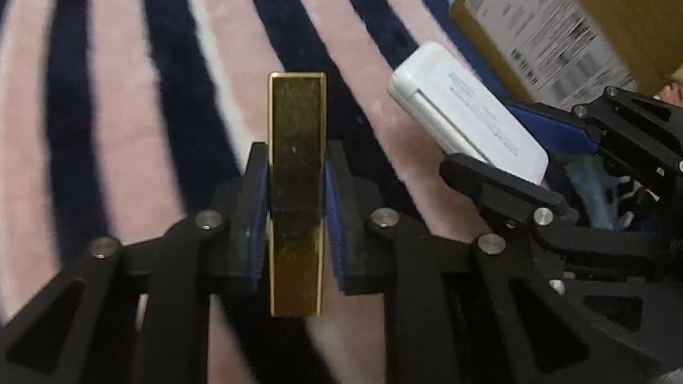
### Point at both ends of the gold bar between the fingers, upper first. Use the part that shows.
(299, 73) and (293, 317)

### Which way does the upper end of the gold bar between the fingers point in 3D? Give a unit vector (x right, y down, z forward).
(0.03, -0.97, -0.22)

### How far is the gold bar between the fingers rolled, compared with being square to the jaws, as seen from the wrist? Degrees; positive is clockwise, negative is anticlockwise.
1

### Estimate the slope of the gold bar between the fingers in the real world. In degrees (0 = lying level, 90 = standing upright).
30 degrees

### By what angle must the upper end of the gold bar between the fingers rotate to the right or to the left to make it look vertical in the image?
turn it 1 degree to the left

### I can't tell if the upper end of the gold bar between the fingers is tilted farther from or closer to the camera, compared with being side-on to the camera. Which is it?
closer to the camera

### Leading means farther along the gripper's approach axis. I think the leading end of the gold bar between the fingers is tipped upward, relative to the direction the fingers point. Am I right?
yes

